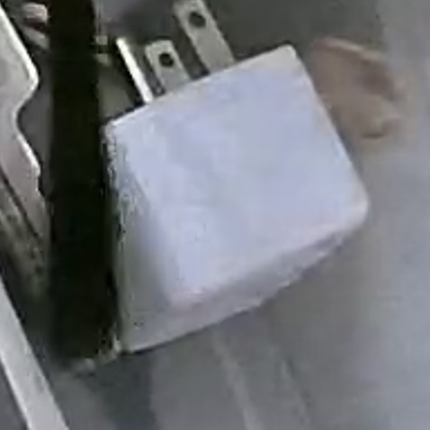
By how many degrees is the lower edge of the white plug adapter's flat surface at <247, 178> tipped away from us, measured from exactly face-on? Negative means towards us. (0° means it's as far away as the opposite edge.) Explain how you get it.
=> Normal (right, down, forward): (0.33, -0.33, -0.88)
Result: -22
